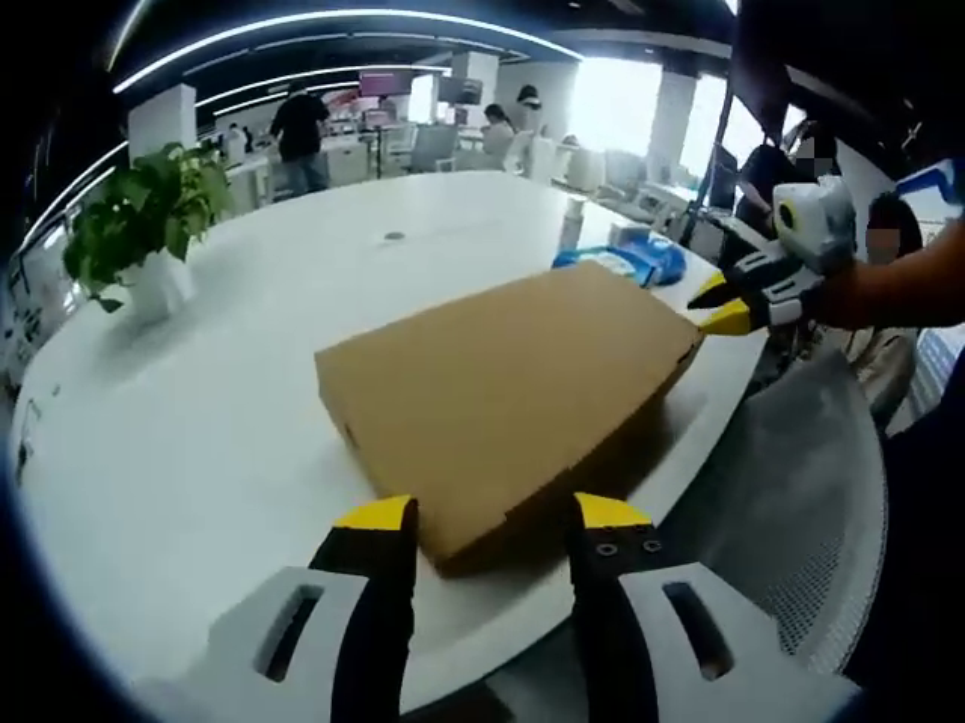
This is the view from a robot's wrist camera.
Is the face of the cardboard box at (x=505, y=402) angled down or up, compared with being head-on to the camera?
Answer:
up
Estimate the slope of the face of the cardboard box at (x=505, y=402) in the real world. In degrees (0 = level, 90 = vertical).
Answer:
1°
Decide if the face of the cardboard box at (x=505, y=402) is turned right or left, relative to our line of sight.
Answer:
right
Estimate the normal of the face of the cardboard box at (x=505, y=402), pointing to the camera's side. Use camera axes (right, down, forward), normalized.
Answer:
x=0.08, y=-0.71, z=-0.70
